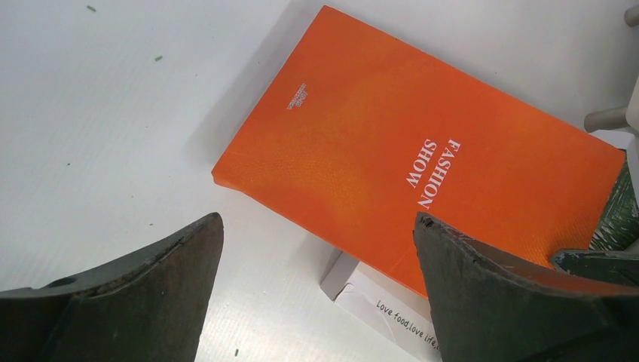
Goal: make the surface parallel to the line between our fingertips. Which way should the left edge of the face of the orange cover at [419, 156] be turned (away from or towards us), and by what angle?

Turn it towards us by 1 degree.

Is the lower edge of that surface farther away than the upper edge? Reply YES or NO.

NO

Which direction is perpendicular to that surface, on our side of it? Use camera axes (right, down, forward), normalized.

(-0.02, -0.23, -0.97)

